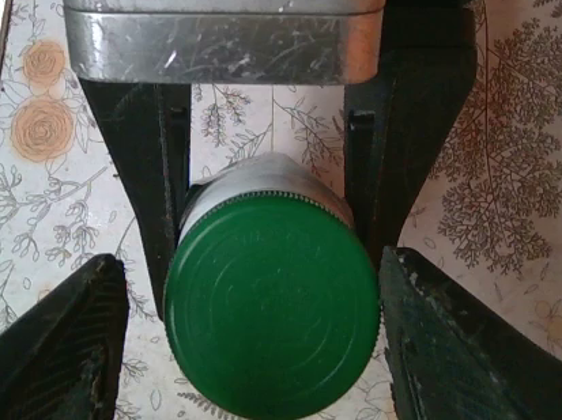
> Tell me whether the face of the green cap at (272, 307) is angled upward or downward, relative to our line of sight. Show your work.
Normal (right, down, forward): x=0.06, y=0.12, z=-0.99
Result: down
